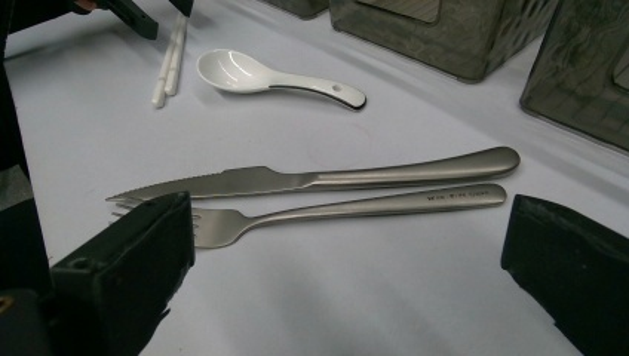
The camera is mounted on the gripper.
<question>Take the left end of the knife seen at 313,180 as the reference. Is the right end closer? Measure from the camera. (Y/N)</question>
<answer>Y</answer>
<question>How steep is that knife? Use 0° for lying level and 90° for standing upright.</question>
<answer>0°</answer>
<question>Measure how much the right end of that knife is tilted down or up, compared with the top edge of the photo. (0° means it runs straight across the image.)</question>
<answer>Up by 3°</answer>
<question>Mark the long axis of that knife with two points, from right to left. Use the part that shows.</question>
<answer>520,169 and 106,190</answer>
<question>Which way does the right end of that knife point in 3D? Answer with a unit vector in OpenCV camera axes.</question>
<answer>x=0.98, y=-0.05, z=-0.17</answer>
